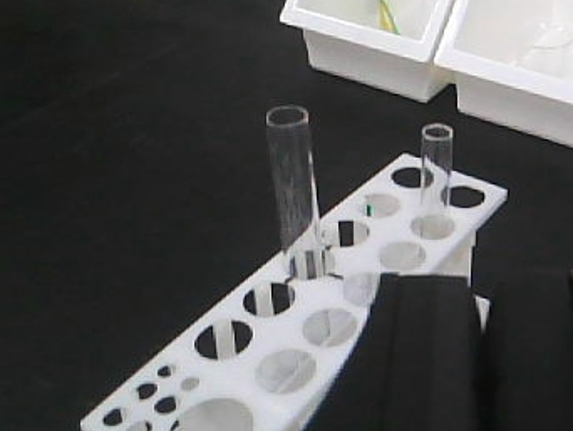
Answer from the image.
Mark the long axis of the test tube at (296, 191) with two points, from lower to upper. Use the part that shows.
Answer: (306, 279) and (285, 105)
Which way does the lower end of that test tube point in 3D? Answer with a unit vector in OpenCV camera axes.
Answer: (0.11, 0.75, 0.66)
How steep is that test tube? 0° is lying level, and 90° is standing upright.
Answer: 84 deg.
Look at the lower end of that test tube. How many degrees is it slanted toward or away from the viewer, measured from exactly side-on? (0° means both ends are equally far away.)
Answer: 40 deg away.
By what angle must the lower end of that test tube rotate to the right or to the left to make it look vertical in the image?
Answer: Turn it 7 deg left.
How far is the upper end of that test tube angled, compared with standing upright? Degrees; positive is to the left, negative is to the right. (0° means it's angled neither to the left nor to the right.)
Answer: 3
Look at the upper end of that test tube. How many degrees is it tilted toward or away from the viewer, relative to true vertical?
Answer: 5 deg toward.
